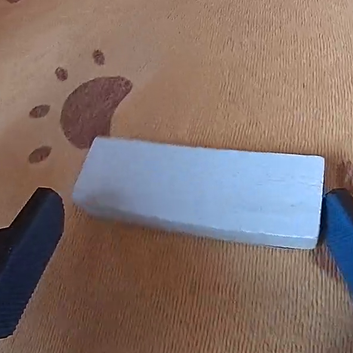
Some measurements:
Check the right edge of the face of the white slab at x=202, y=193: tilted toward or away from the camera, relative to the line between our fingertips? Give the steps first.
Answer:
Normal (right, down, forward): [-0.28, -0.38, -0.88]
Line between the fingertips: [1.00, 0.01, -0.04]
Result: toward
